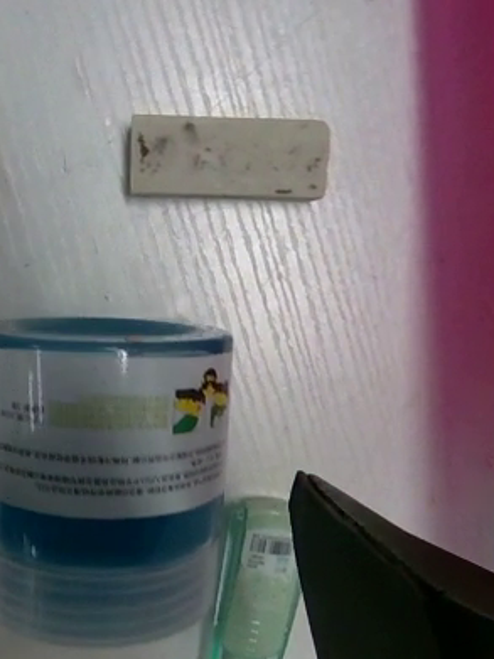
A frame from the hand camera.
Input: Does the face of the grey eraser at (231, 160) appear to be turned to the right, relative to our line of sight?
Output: Yes
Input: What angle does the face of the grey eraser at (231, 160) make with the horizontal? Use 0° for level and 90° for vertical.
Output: 1°
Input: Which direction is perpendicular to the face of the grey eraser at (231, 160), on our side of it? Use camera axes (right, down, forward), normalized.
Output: x=0.19, y=0.12, z=-0.98
